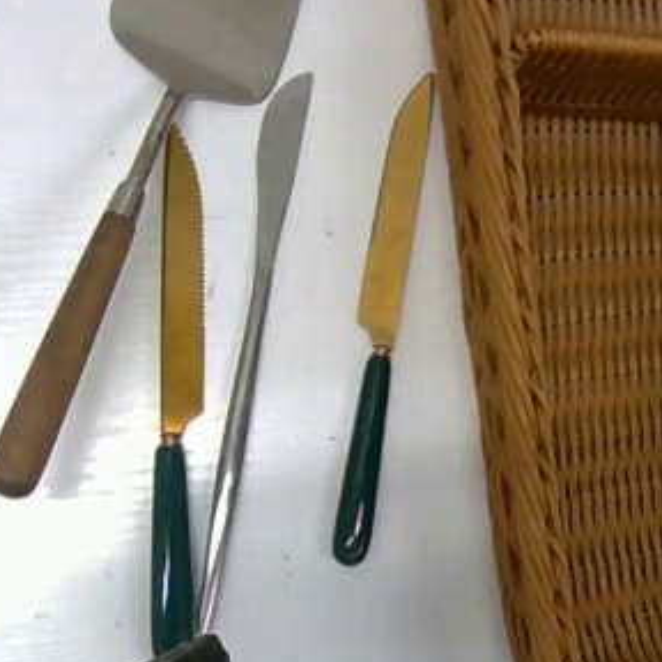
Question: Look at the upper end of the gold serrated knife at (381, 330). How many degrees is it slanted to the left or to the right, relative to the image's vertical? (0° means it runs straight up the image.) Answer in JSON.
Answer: {"direction": "right", "degrees": 7}

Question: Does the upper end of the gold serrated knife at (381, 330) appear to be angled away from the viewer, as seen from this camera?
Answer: Yes.

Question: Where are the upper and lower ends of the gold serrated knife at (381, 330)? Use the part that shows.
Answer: (414, 71) and (352, 565)

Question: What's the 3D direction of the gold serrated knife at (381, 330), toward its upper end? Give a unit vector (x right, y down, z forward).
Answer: x=0.14, y=-0.96, z=0.24

